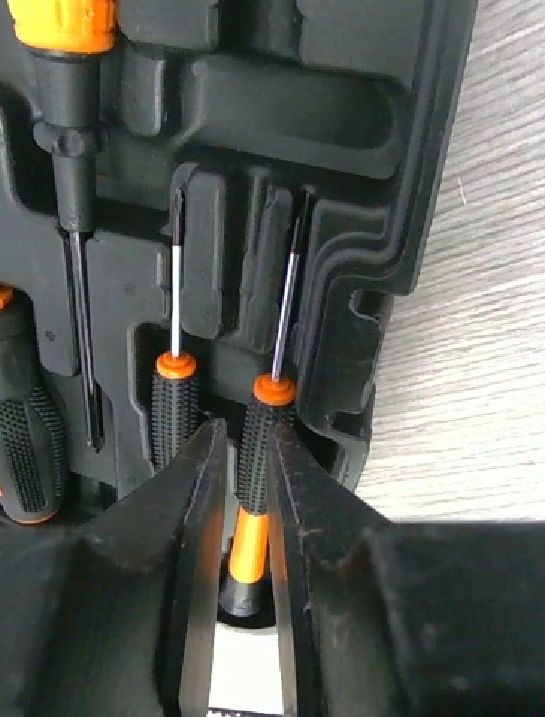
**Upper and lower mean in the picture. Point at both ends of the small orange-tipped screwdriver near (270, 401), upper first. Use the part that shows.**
(304, 193) and (234, 616)

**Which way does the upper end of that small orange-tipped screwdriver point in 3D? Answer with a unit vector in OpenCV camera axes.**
(0.13, -0.84, -0.53)

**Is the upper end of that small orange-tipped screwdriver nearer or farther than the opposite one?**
Nearer

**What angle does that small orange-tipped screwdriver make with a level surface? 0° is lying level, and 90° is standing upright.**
3°

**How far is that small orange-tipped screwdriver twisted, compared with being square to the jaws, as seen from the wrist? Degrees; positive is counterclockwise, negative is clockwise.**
-7

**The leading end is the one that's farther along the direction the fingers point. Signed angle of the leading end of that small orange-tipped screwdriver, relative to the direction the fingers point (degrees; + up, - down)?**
73

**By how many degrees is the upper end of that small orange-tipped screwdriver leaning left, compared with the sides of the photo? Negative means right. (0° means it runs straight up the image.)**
-9

